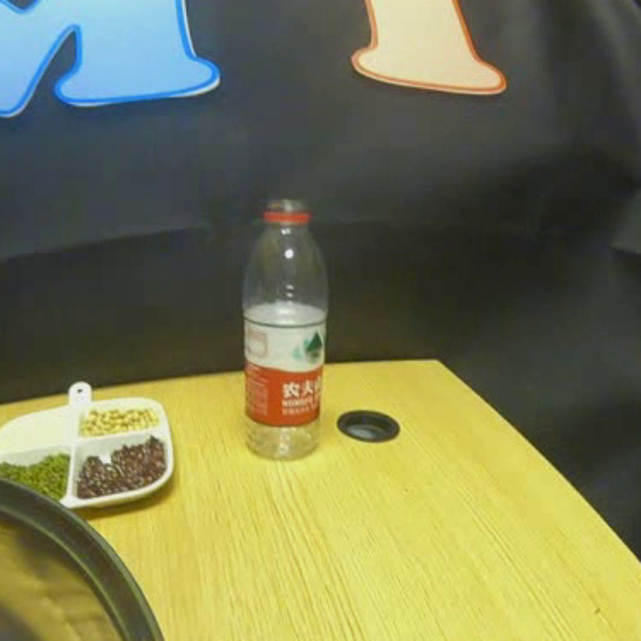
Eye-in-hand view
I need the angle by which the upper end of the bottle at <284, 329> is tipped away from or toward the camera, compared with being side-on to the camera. 7 deg toward the camera.
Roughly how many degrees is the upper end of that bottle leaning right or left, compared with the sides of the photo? 1 deg right.
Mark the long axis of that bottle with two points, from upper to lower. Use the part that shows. <286, 201> and <280, 459>
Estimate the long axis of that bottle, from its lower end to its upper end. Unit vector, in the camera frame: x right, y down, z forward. [0.05, -0.99, -0.09]
